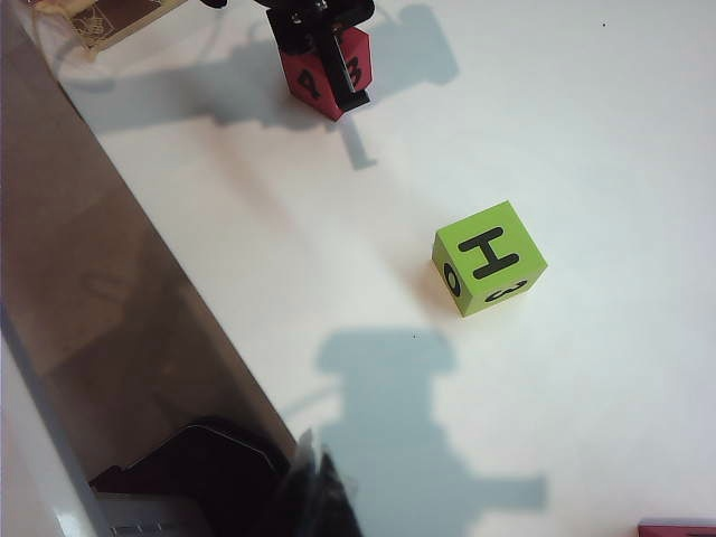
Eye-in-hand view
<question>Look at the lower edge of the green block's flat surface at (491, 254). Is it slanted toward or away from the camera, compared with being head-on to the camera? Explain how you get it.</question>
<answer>Normal (right, down, forward): [-0.11, -0.33, -0.94]
Result: Toward the camera.</answer>
